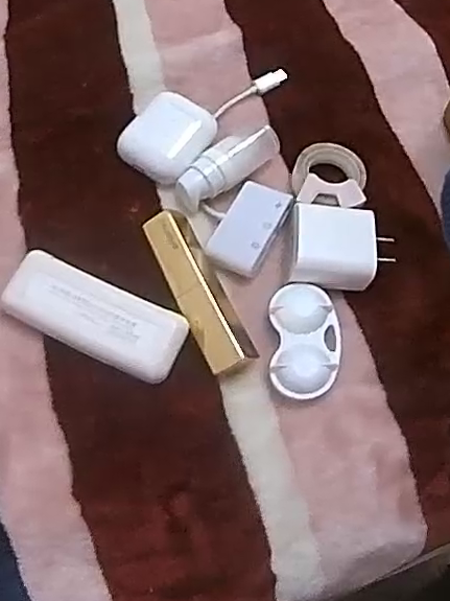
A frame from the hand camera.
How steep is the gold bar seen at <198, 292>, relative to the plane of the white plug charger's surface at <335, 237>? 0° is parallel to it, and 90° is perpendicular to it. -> 2 degrees
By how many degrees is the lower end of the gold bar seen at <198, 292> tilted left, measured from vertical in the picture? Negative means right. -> -26
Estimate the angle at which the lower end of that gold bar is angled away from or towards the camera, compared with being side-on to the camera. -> Towards the camera by 21 degrees
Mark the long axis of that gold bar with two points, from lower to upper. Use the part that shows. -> <237, 372> and <160, 212>
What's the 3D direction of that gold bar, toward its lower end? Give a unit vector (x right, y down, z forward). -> [0.42, 0.85, -0.32]
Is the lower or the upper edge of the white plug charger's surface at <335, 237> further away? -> The upper edge
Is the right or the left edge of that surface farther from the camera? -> The right edge
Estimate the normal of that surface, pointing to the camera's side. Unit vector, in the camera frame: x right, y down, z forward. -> [0.17, -0.38, -0.91]
